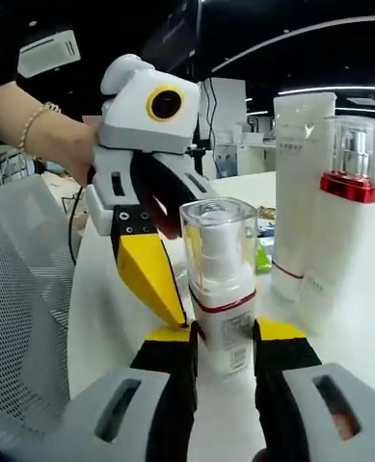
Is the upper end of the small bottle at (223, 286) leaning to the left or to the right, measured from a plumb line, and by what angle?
Left by 1°.
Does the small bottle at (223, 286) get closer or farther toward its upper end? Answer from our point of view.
Closer.
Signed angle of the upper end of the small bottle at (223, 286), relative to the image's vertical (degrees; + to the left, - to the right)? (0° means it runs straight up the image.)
6
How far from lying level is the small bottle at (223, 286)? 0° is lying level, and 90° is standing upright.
82°.
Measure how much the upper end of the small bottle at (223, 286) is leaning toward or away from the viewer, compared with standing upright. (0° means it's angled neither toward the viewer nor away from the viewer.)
Away by 8°.
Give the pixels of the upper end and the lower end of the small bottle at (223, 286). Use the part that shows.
(215, 198) and (233, 373)
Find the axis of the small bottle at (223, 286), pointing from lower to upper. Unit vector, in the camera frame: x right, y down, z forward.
x=-0.13, y=-0.95, z=-0.27
